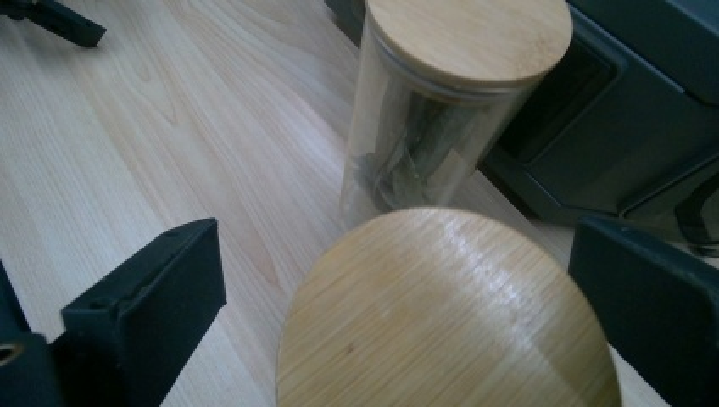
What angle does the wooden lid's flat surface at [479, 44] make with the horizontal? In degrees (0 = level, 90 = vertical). 1°
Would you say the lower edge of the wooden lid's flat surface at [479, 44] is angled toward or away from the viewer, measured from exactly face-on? toward
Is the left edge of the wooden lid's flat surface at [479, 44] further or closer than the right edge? closer
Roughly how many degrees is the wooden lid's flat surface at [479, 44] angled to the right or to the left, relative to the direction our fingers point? right by 8°
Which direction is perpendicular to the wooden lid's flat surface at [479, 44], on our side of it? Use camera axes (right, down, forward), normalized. (0.11, -0.42, -0.90)
